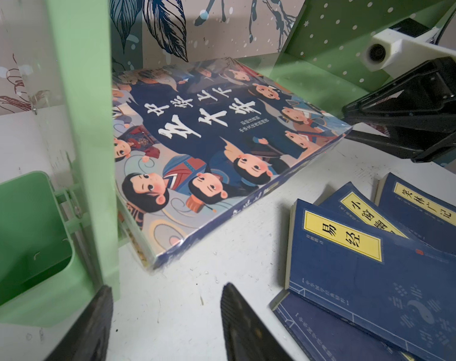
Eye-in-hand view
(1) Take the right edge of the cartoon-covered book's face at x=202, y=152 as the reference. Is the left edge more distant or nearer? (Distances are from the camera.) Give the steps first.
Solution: Normal (right, down, forward): (0.33, -0.66, -0.68)
Result: Nearer
